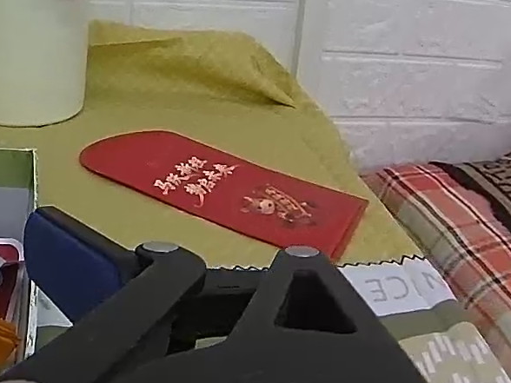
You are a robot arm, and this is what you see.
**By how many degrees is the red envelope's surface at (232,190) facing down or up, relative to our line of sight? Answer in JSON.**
{"direction": "up", "degrees": 62}

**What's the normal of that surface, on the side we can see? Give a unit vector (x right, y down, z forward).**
x=0.18, y=-0.87, z=-0.45

